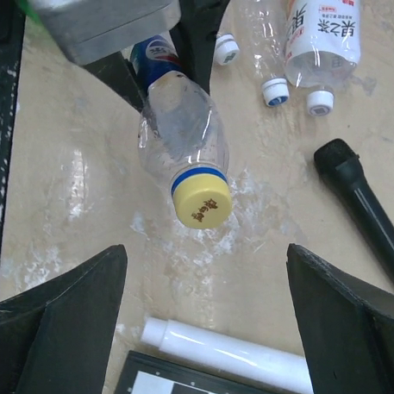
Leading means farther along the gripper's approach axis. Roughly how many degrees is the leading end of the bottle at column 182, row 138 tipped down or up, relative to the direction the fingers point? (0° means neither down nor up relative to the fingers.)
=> 11° up
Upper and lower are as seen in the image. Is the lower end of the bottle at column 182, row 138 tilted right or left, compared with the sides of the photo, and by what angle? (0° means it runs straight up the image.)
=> 17° right
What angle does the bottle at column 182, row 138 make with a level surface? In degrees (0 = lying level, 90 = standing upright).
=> 18°
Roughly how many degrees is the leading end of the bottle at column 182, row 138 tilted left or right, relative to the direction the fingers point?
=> 16° left
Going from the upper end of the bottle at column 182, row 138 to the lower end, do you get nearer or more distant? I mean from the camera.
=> Nearer
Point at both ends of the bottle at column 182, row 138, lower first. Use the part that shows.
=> column 210, row 228 and column 151, row 37
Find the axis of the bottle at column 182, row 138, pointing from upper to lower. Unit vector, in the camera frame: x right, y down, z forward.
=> x=0.25, y=0.82, z=-0.52
